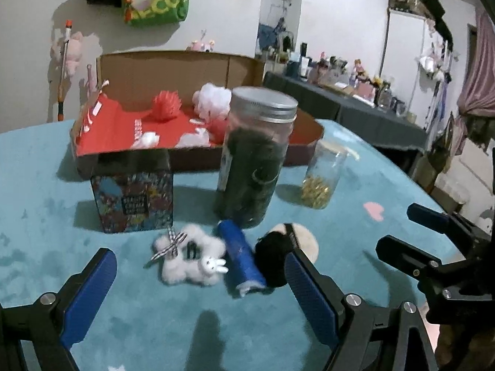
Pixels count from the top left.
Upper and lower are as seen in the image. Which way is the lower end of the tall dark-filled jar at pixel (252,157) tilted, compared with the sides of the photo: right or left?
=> left
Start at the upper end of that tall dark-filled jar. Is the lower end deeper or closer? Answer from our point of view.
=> deeper
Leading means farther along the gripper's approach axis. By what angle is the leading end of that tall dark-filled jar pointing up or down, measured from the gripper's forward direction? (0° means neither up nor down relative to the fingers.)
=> 69 deg down
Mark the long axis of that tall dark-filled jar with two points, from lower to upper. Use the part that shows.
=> (234,225) and (267,89)
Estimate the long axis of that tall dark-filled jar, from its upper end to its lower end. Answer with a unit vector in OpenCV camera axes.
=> x=-0.22, y=0.81, z=0.54
